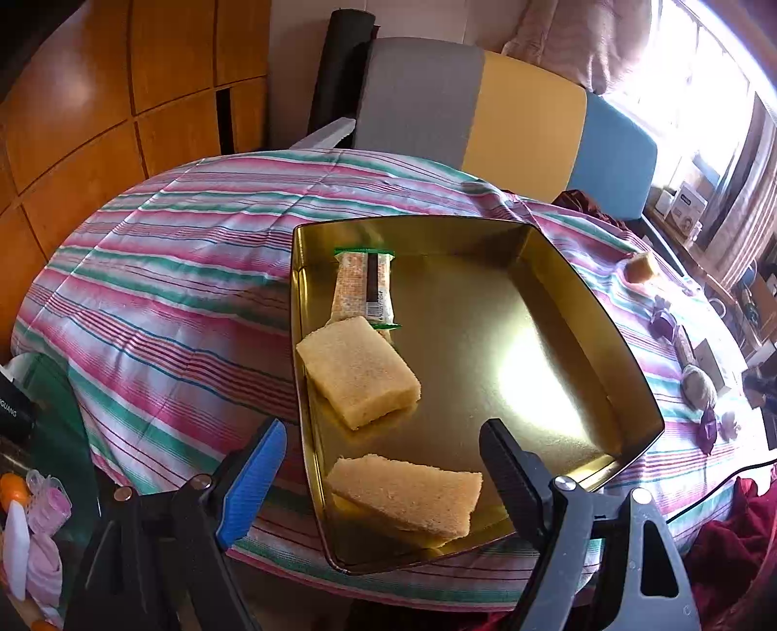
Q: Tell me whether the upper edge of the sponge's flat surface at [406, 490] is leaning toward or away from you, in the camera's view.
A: away
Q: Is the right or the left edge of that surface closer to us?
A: left
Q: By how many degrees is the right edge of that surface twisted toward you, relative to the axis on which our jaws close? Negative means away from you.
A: -4
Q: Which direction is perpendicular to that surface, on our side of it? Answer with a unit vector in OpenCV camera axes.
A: x=0.09, y=-0.77, z=-0.64
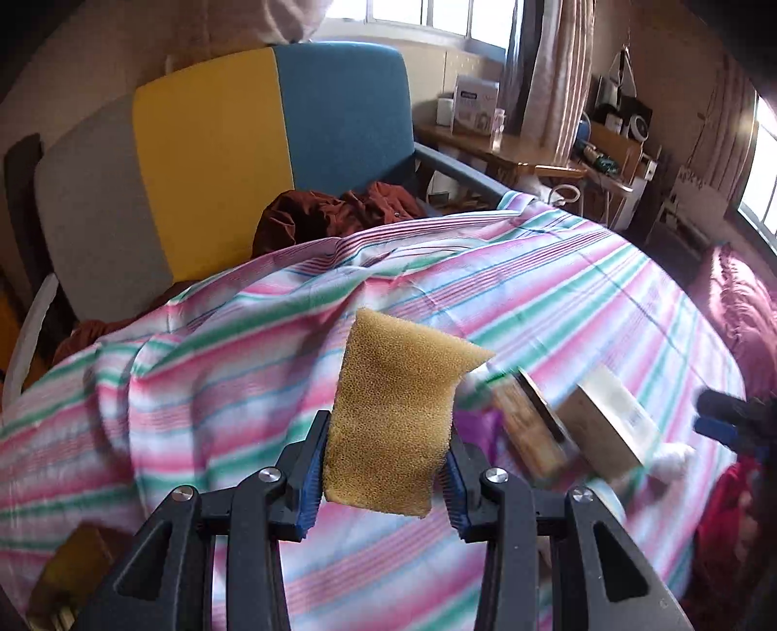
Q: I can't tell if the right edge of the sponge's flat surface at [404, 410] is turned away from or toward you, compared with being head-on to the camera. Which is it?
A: away
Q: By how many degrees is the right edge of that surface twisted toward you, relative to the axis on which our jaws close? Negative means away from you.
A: -7
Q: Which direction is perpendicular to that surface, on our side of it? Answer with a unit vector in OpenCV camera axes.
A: x=0.15, y=-0.43, z=-0.89
